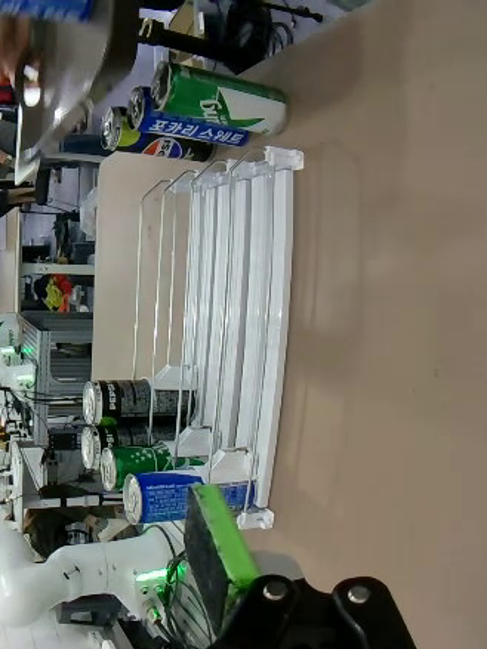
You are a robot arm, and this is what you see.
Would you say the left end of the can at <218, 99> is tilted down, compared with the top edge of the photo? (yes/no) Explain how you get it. Ends: left <150, 85>; right <286, 116>
Result: No.
